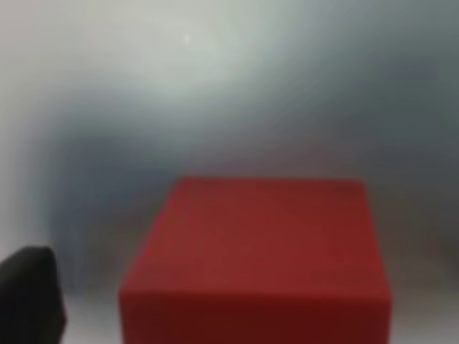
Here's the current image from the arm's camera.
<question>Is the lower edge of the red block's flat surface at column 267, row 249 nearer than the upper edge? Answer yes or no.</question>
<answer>yes</answer>
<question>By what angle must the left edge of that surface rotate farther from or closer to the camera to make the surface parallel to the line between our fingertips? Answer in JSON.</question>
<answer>{"turn": "farther", "degrees": 1}</answer>
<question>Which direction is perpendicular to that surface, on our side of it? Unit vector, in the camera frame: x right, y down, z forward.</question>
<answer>x=-0.02, y=-0.91, z=-0.42</answer>
